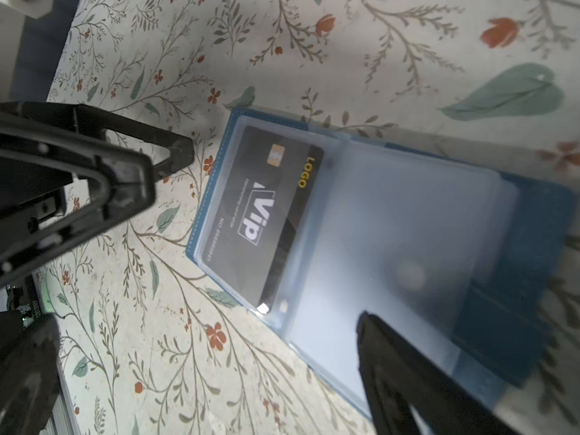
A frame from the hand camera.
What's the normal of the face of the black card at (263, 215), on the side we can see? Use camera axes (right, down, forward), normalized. x=-0.50, y=-0.05, z=-0.86
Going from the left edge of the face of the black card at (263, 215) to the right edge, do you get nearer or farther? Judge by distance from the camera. nearer
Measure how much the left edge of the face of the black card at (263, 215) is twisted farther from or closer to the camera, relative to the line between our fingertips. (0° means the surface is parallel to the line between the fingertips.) farther from the camera by 45 degrees
